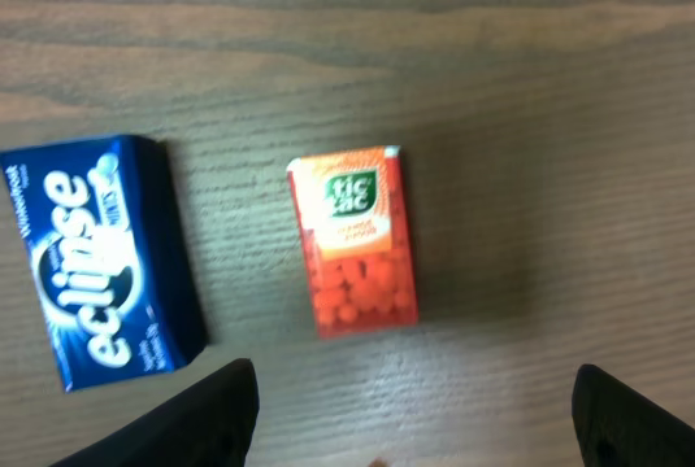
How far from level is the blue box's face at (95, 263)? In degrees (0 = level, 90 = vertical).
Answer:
2 degrees
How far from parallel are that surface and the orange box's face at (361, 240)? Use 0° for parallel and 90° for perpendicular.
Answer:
1 degree
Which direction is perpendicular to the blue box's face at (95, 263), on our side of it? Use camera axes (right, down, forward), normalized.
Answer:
[0.02, 0.09, -1.00]
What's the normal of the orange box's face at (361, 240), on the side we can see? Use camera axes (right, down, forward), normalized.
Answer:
[0.00, 0.10, -0.99]
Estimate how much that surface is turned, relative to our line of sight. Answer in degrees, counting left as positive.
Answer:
-2
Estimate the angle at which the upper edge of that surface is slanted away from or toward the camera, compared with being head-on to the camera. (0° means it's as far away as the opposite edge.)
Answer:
toward by 7 degrees
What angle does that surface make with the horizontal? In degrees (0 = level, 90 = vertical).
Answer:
1 degree
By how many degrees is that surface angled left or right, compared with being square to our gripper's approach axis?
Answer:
right by 10 degrees
